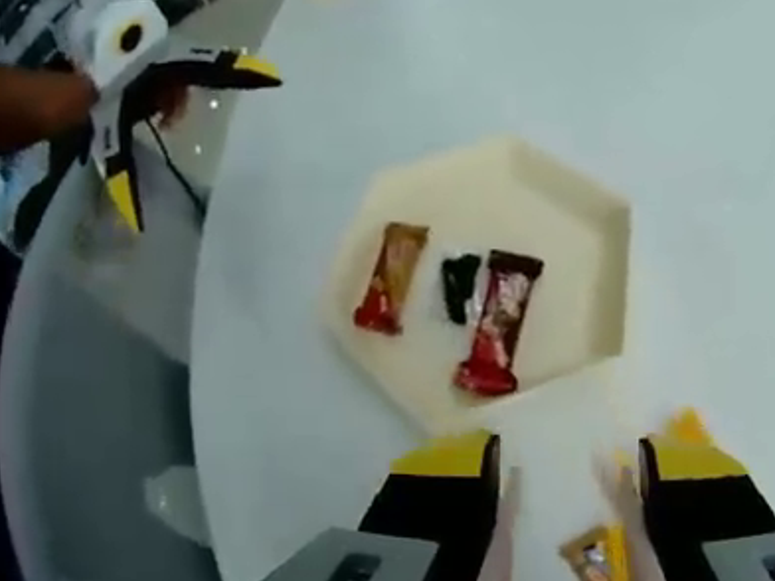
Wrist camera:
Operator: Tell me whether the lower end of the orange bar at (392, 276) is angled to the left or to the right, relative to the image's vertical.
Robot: to the left
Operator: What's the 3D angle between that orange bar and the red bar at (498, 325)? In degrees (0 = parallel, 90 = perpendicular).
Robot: 7°
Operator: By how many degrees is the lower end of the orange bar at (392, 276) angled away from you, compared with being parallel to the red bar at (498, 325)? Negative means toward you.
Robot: -6
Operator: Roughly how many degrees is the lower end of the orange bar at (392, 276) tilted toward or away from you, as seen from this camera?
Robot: toward me by 29°
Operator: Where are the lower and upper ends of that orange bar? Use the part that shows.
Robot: (374, 331) and (411, 221)
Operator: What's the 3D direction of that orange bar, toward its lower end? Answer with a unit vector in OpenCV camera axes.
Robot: (-0.29, 0.85, -0.44)
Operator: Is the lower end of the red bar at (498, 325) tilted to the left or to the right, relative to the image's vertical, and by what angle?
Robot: to the left by 14°
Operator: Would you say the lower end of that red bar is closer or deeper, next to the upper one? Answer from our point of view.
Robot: closer
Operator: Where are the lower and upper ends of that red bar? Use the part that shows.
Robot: (481, 397) and (517, 254)
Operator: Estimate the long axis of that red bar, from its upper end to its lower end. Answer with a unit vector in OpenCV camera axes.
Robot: (-0.35, 0.87, -0.35)
